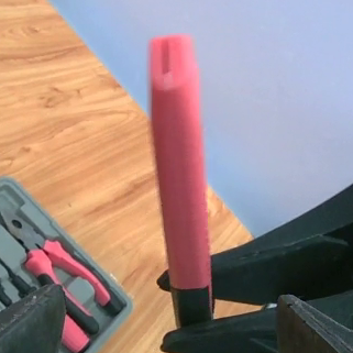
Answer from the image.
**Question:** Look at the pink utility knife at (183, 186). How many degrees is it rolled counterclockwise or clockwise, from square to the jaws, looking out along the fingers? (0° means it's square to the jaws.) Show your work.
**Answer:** Ends: lower (192, 325); upper (172, 35)
Axis, upper to lower (right, down, forward): x=0.06, y=0.73, z=0.68
Fingers: x=0.01, y=-0.65, z=0.76
Result: 5 degrees CCW

